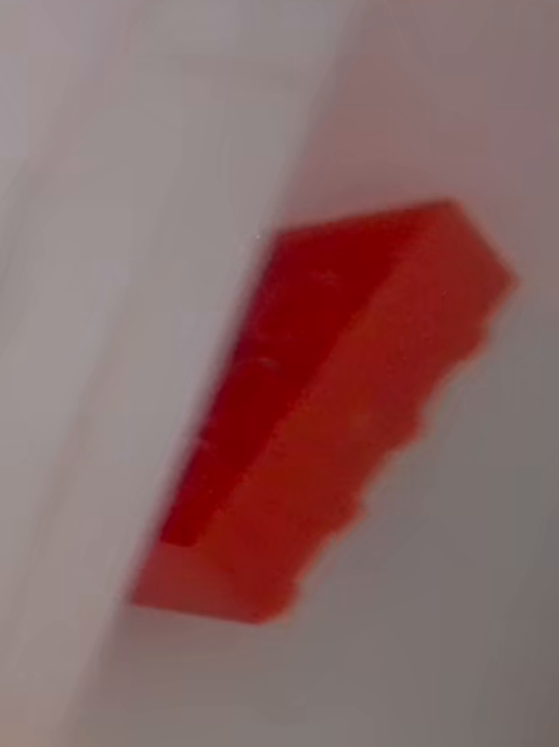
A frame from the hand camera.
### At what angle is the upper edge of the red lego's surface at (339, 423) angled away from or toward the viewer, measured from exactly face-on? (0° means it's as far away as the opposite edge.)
toward by 3 degrees

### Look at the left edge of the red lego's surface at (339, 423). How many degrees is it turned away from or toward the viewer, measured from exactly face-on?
toward by 48 degrees

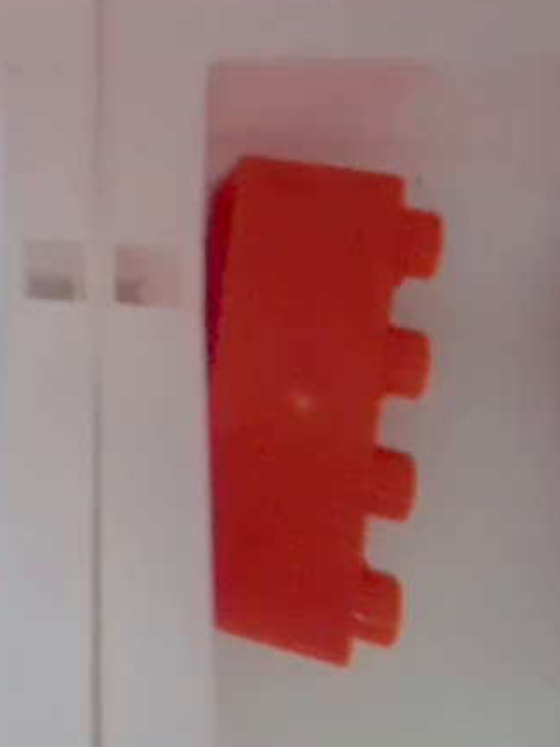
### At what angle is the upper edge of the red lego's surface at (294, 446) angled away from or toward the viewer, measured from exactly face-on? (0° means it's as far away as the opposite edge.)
toward by 3 degrees

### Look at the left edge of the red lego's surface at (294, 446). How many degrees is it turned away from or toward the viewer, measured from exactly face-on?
toward by 11 degrees

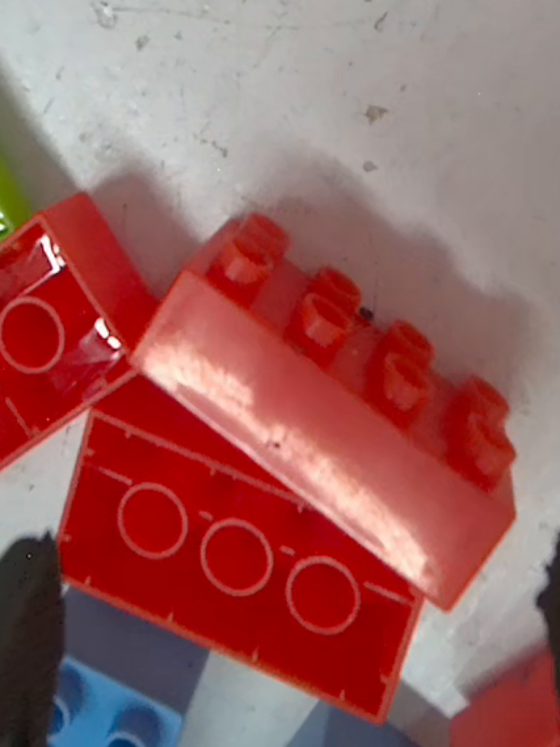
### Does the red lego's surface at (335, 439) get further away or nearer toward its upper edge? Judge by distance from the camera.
nearer

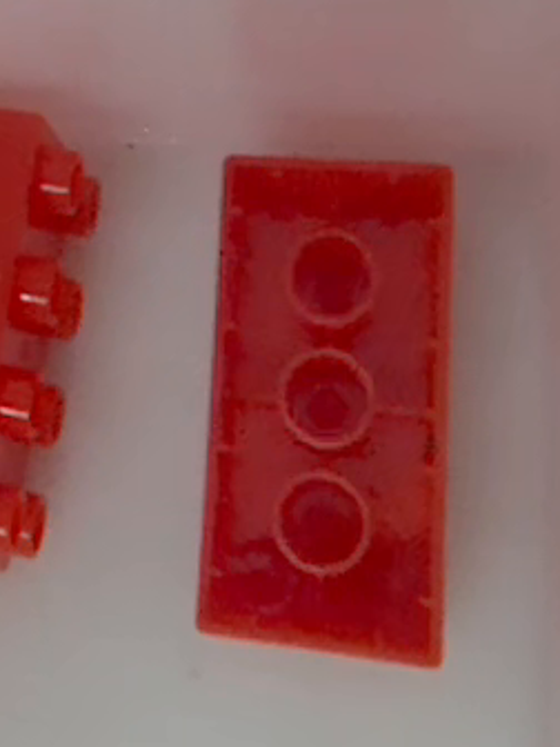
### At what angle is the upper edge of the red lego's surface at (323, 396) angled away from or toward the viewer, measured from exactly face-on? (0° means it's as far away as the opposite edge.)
away by 8 degrees

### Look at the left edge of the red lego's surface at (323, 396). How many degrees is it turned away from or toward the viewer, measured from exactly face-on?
toward by 1 degree

